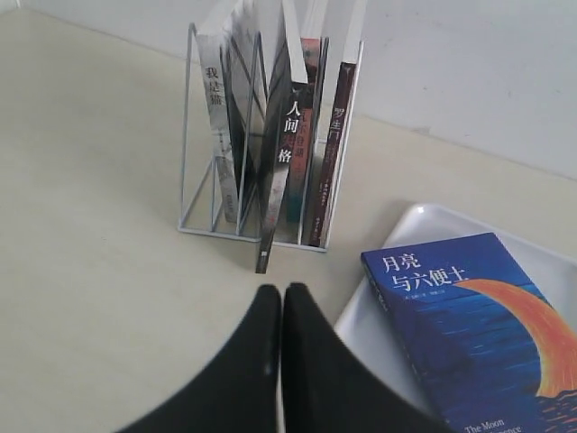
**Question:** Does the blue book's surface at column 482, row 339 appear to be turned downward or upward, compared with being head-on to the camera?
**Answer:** Up.

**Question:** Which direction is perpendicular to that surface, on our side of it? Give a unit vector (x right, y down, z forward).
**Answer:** x=0.02, y=-0.71, z=-0.70

